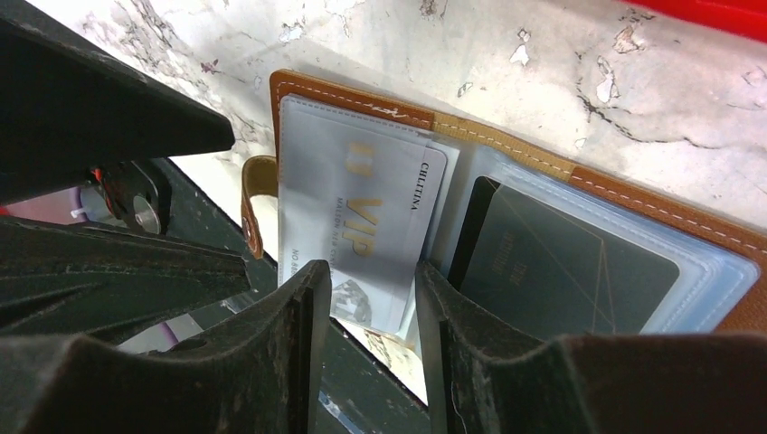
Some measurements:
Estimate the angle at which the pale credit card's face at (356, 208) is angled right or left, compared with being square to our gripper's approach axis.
left by 16°
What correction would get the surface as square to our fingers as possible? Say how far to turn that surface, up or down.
turn it down by 18°
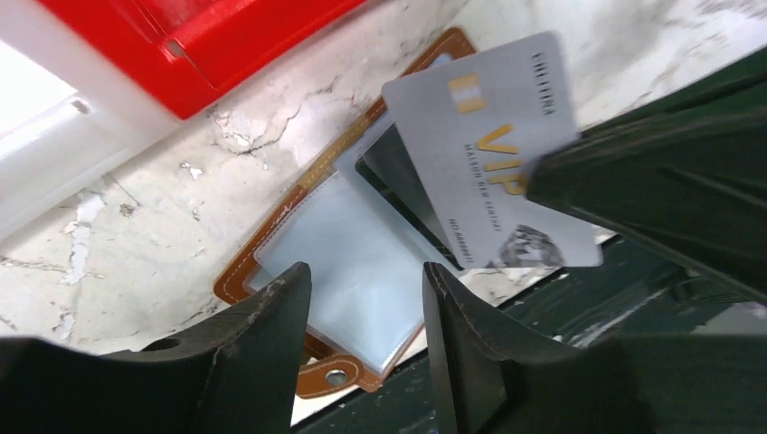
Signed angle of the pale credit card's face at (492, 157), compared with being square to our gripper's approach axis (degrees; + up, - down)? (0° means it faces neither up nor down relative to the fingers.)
8
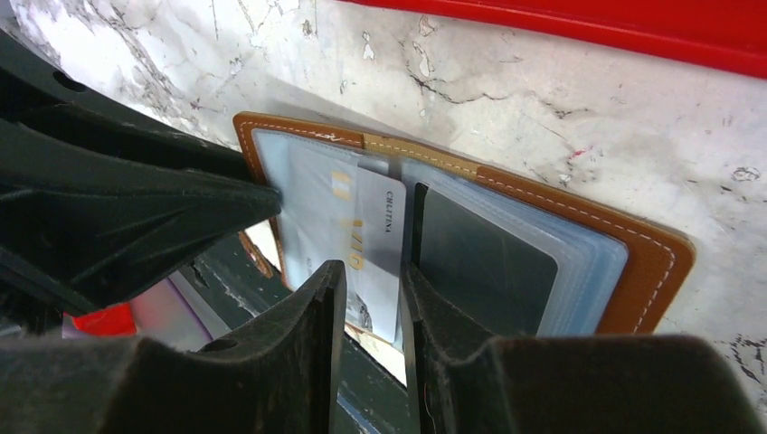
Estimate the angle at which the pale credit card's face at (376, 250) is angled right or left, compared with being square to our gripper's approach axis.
left by 38°
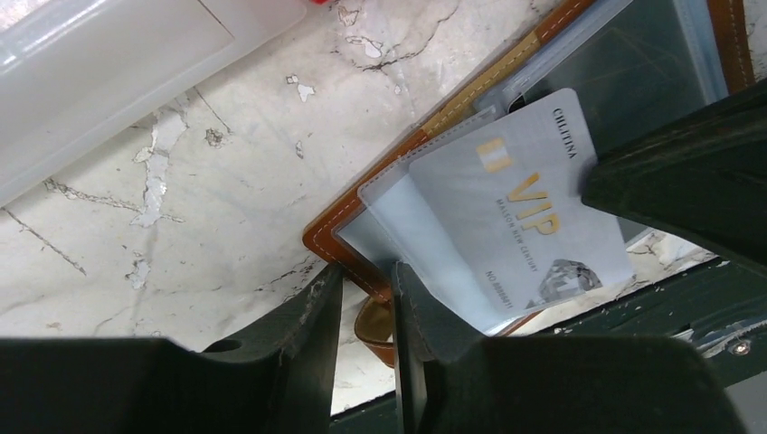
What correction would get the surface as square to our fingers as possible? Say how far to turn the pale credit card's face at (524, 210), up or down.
turn it down by 14°
